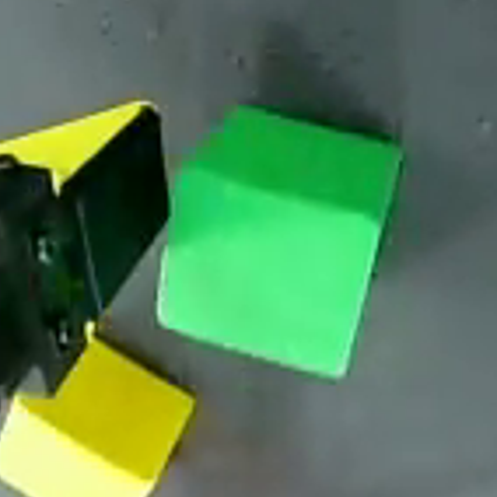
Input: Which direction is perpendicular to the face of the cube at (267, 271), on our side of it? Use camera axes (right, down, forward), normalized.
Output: [-0.28, 0.46, -0.84]
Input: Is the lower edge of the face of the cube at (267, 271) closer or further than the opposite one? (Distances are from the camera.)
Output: further
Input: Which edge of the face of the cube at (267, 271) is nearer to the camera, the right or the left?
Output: right
